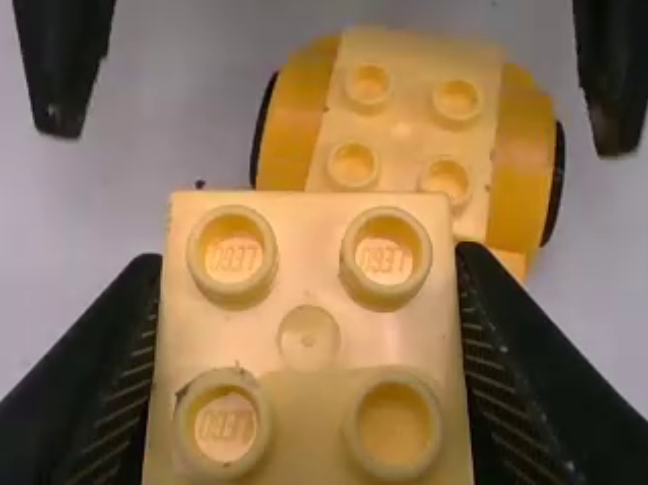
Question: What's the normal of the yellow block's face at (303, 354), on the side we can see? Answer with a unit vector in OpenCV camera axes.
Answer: x=-0.01, y=-0.28, z=-0.96

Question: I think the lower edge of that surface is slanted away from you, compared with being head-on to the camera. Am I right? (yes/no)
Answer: No

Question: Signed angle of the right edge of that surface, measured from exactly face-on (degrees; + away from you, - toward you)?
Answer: -2

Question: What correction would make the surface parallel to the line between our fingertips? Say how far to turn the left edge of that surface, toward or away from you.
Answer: Turn it toward me by 1°

